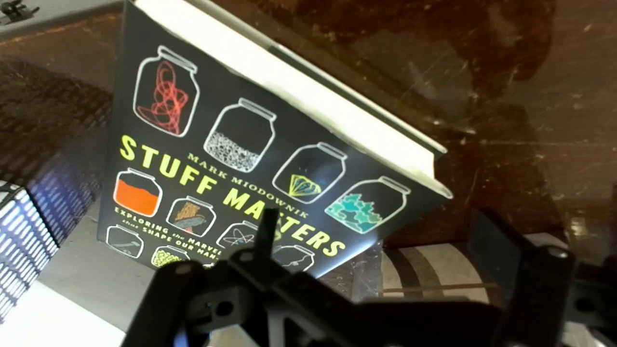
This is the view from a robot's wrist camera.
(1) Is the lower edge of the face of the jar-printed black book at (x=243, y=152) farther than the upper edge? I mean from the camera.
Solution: Yes.
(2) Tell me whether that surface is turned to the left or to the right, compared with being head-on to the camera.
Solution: Left.
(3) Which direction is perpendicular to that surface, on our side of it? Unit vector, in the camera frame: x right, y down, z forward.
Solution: [-0.22, 0.72, -0.66]
